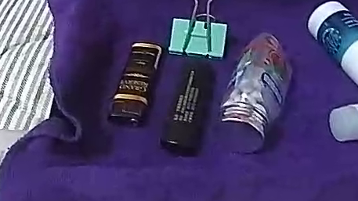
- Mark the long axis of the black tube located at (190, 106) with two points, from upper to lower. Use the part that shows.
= (203, 59) and (178, 154)
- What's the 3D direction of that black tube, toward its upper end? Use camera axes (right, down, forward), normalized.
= x=0.20, y=-0.70, z=0.68
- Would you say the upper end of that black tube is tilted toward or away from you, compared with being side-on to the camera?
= away
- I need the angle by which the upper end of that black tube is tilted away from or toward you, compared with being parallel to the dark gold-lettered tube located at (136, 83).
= 0°
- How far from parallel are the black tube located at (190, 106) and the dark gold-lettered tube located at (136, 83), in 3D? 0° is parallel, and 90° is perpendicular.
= 3°
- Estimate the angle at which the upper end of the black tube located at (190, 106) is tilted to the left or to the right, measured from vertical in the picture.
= right by 15°
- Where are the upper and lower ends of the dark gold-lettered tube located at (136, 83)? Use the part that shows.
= (149, 41) and (124, 124)
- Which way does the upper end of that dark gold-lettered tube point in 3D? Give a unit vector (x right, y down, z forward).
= x=0.15, y=-0.71, z=0.69
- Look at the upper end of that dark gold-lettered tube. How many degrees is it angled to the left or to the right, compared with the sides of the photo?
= right by 17°
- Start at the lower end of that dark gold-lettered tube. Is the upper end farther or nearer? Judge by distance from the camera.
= farther
